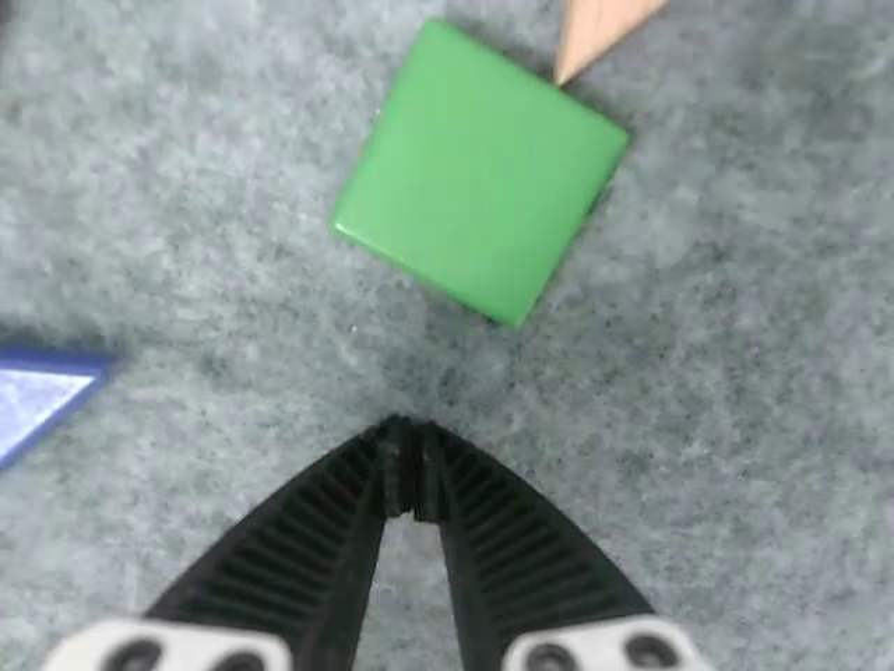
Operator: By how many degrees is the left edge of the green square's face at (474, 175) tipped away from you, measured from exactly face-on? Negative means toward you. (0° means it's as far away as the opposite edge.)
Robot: -4
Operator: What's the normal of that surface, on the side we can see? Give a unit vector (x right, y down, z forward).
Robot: x=0.03, y=0.27, z=-0.96
